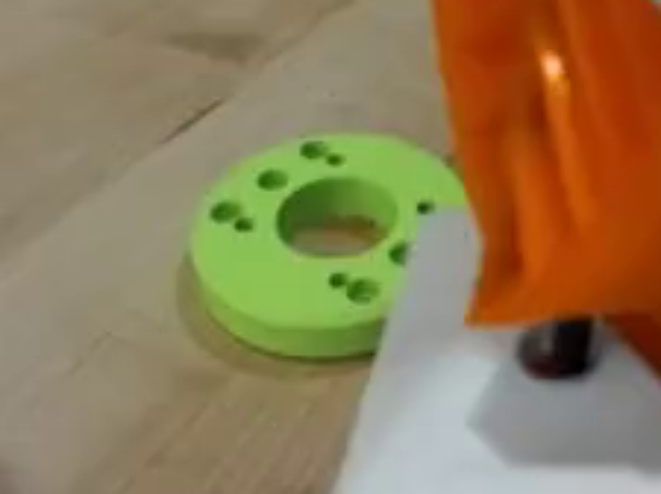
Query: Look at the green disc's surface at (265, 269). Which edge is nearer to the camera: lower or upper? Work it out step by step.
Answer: Normal (right, down, forward): [-0.09, -0.68, -0.72]
Result: the lower edge
